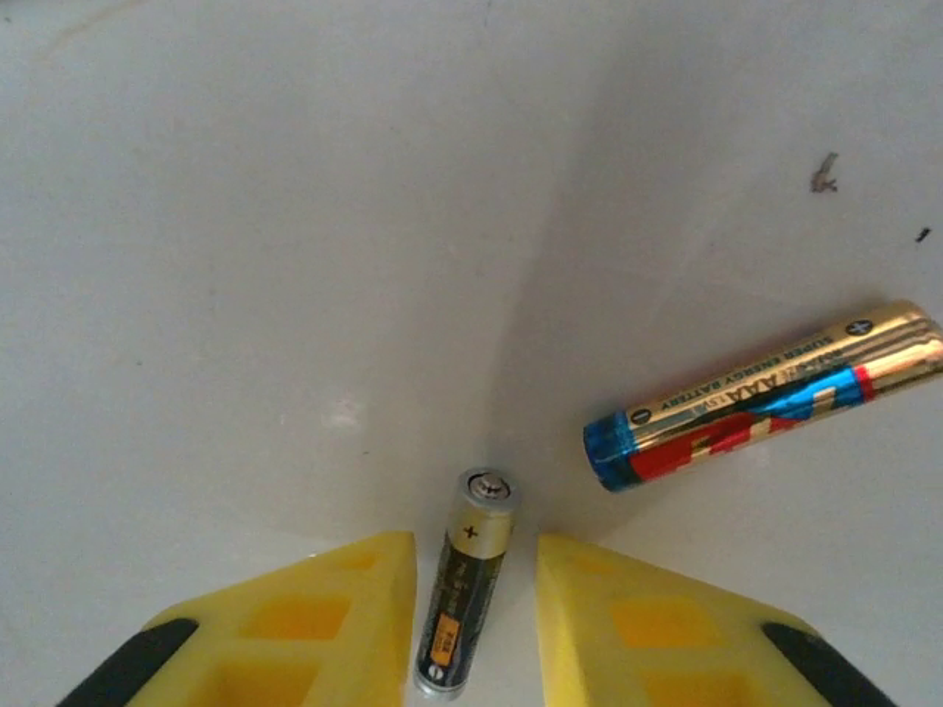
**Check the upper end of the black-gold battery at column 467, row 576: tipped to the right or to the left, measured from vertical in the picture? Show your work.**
Ends: upper column 496, row 469; lower column 434, row 696
Result: to the right

